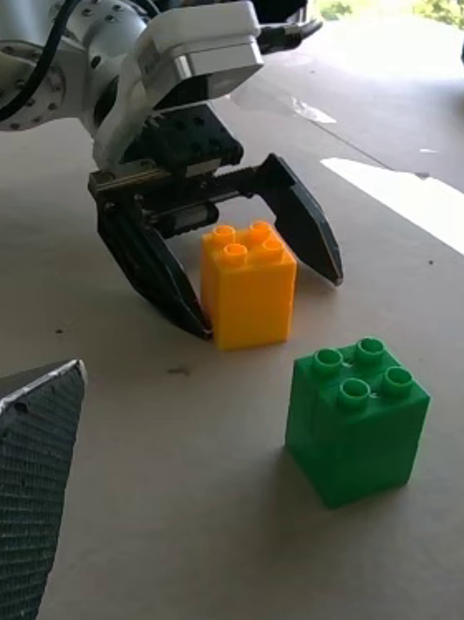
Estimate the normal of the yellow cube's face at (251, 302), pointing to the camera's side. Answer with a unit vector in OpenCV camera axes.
[0.25, 0.54, -0.81]
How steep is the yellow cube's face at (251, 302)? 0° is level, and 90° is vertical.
88°
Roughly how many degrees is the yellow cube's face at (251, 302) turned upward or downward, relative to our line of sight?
downward by 33°
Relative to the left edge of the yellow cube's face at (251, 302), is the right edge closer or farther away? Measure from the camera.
farther away
